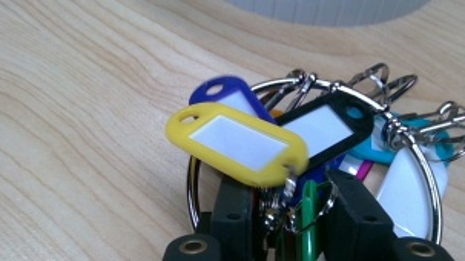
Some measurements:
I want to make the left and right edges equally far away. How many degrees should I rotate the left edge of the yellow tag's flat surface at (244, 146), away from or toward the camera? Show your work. Normal (right, down, forward): [-0.10, -0.55, -0.83]
Result: turn it toward the camera by 5 degrees
